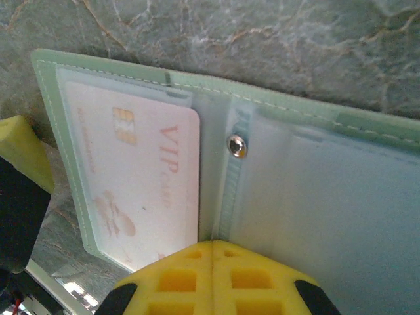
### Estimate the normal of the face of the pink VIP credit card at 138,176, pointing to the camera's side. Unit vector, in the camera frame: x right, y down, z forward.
x=-0.49, y=0.39, z=-0.78

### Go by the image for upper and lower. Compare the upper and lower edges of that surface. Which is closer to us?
the upper edge

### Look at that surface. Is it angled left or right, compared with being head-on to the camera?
left

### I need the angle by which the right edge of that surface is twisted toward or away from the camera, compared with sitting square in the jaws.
29 deg toward the camera

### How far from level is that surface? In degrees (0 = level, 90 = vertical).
2 deg

